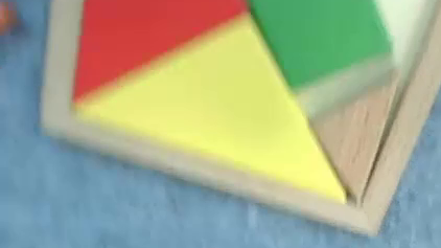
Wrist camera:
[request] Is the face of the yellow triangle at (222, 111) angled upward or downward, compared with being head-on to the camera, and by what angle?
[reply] 13° down
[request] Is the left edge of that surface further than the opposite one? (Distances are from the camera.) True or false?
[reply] true
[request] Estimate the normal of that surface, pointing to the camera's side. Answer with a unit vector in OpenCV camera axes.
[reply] [-0.27, 0.24, -0.93]
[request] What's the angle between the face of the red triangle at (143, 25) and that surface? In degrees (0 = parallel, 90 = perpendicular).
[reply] 1°
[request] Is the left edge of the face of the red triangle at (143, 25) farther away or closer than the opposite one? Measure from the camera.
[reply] farther away
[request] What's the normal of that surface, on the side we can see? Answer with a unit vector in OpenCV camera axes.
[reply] [-0.27, 0.21, -0.94]
